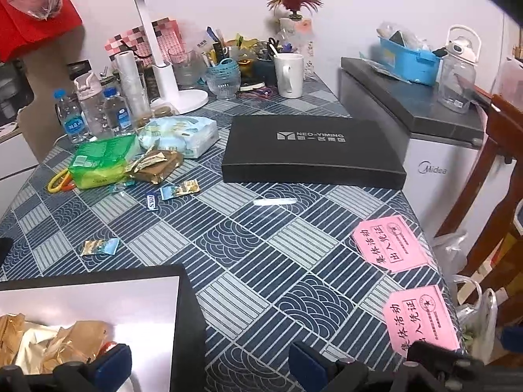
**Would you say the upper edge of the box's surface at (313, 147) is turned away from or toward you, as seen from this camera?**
away

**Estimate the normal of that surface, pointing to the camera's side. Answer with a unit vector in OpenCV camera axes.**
(-0.04, -0.76, -0.65)

